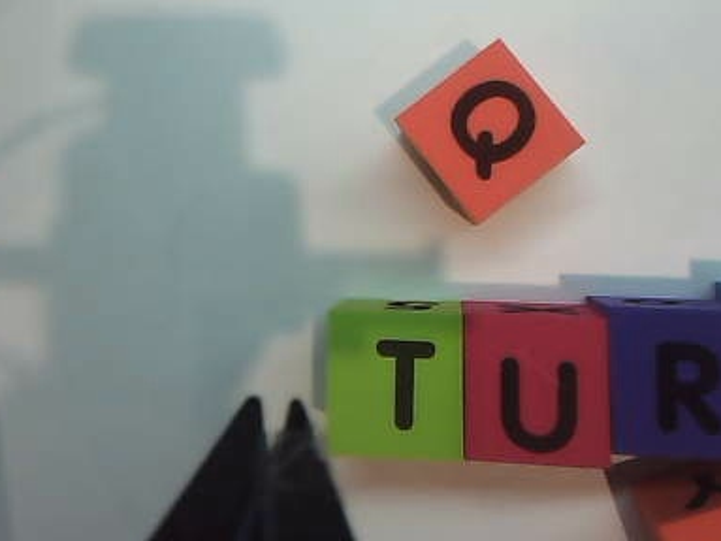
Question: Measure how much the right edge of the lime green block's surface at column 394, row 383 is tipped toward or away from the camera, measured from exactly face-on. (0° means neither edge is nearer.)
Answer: 4° toward.

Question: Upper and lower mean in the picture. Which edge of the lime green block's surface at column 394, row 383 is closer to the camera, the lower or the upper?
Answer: Upper.

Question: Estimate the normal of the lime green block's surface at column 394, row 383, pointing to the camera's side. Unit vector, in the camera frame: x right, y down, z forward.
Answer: [-0.11, 0.07, -0.99]

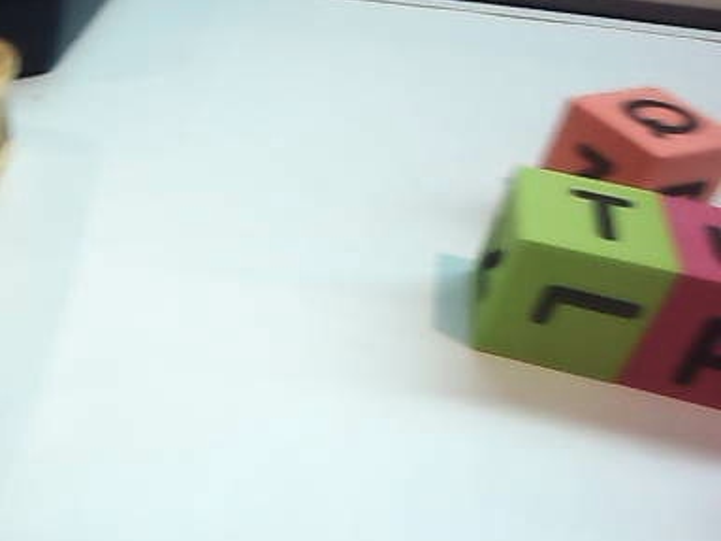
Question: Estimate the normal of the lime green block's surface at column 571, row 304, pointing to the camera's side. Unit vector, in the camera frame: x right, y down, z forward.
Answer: [-0.08, 0.57, -0.82]

